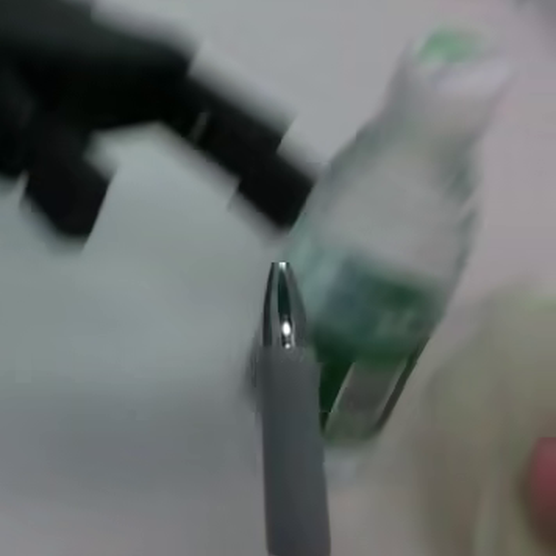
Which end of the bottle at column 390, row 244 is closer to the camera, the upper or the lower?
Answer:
the upper end
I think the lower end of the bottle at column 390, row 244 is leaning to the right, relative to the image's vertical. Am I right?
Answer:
no
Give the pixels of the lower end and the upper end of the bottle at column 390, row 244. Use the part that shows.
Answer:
column 332, row 456 and column 451, row 29
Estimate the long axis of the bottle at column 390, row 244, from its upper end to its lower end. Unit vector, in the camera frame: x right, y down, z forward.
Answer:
[-0.17, 0.80, 0.57]
